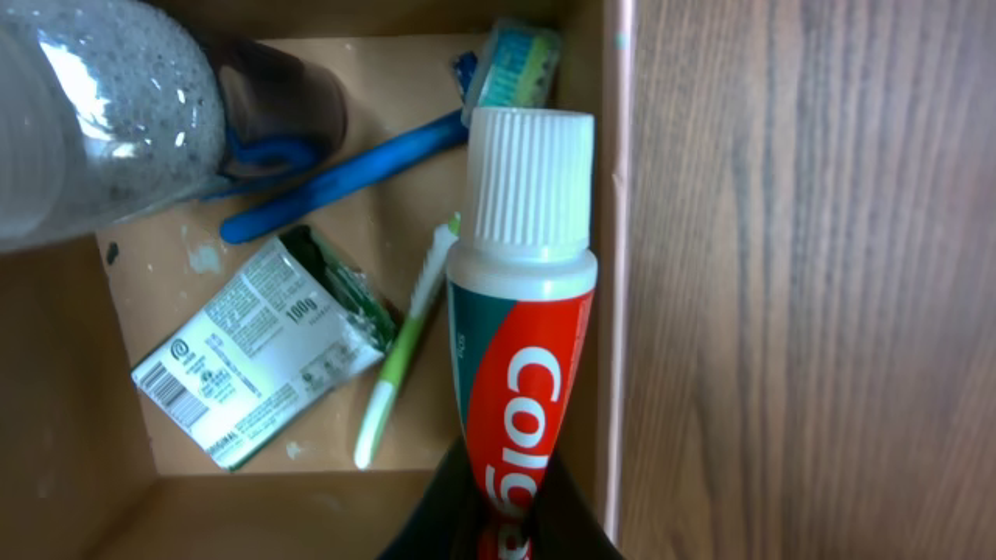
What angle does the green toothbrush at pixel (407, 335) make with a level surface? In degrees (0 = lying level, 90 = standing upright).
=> 3 degrees
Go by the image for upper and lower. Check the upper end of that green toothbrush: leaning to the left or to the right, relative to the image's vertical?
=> Right
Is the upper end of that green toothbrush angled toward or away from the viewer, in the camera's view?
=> Toward
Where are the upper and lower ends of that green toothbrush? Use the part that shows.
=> (455, 212) and (356, 467)
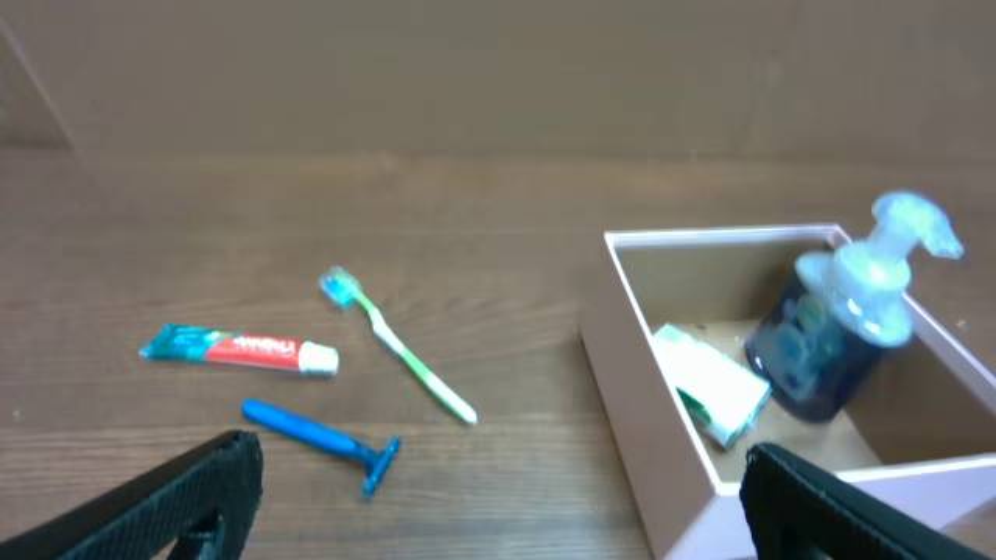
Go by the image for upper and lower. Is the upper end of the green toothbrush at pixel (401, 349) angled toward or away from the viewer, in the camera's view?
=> Away
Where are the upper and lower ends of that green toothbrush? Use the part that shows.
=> (328, 271) and (473, 425)
